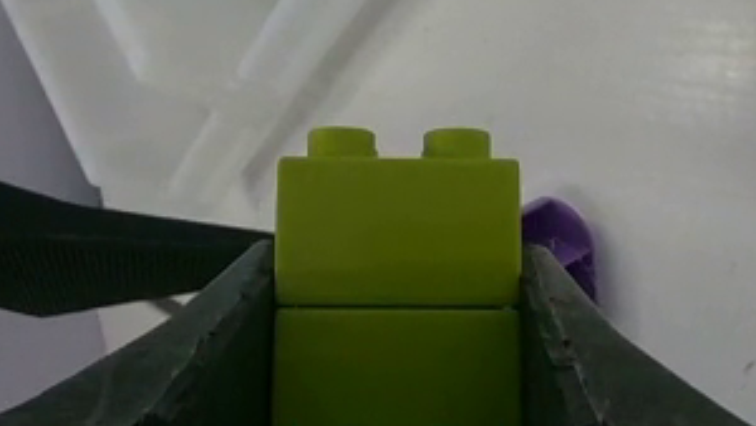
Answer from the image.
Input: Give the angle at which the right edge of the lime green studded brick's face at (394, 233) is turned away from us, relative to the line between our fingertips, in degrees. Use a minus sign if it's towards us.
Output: 4
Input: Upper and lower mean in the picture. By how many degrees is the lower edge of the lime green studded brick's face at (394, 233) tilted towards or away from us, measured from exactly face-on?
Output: Towards us by 6 degrees.
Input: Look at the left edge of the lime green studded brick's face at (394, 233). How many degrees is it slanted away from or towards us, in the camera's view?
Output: Towards us by 1 degree.
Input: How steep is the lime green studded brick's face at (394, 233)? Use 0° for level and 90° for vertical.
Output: 60 degrees.
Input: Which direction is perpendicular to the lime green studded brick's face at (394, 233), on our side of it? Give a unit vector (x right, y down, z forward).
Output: [0.00, -0.13, -0.99]
